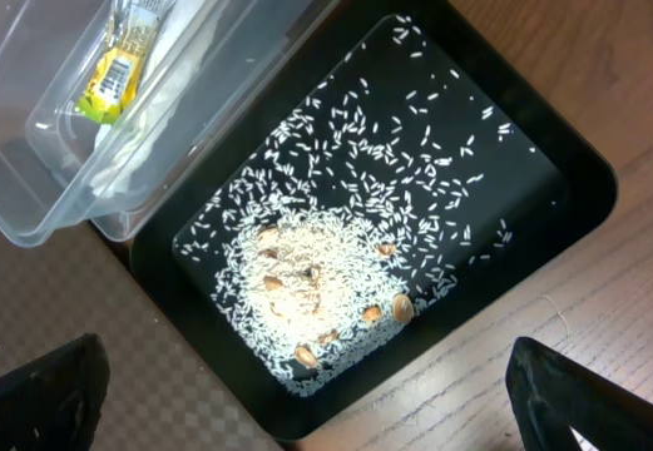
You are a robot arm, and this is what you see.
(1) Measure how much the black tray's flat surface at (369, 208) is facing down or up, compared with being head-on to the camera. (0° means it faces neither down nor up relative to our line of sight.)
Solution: down by 5 degrees
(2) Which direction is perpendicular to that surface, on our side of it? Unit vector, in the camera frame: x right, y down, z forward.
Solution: (-0.22, 0.13, -0.97)
